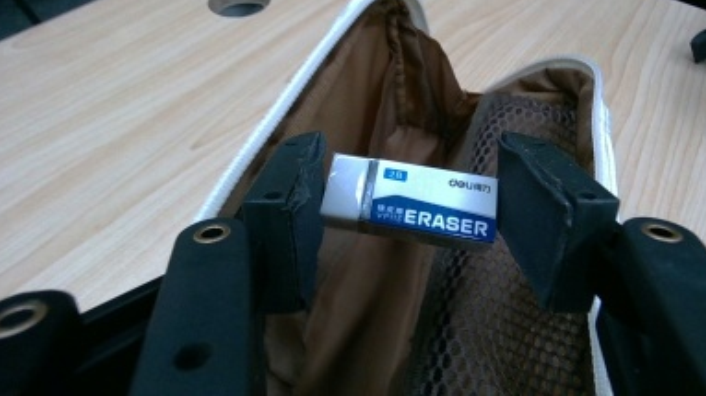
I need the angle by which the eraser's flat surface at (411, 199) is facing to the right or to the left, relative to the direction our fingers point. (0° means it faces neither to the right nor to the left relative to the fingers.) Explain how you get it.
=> Normal (right, down, forward): (-0.03, -0.36, -0.93)
Fingers: (0.07, -0.35, 0.93)
Result: Right by 3°
